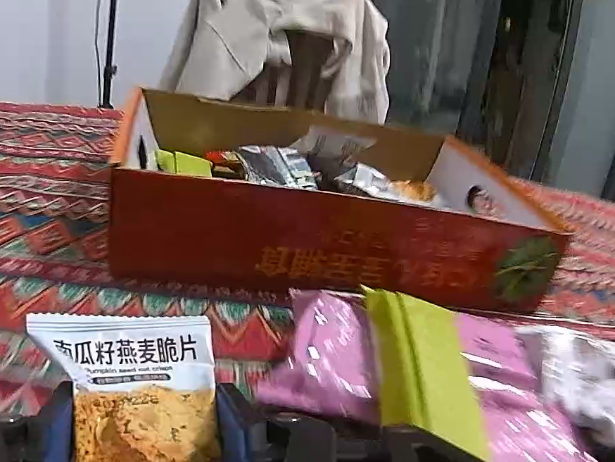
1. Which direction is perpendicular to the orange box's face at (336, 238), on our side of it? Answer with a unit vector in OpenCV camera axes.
(0.21, 0.50, -0.84)
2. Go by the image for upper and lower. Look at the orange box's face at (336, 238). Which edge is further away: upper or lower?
lower
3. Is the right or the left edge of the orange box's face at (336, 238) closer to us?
left
